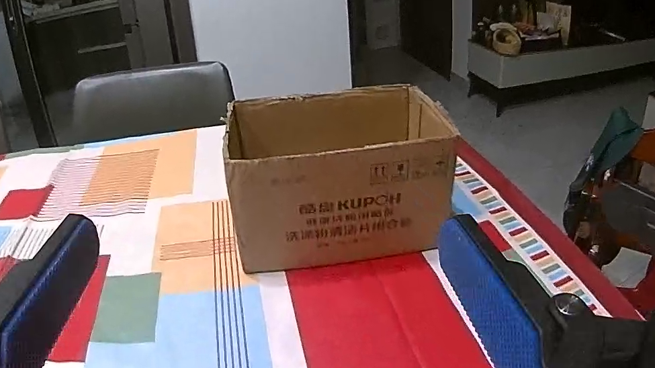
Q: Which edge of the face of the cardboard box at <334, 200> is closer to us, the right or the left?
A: left
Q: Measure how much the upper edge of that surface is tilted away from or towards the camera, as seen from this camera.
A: towards by 38 degrees
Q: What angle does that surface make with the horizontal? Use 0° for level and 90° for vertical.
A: 88 degrees
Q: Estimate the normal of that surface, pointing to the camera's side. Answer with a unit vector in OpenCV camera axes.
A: (0.14, 0.57, -0.81)
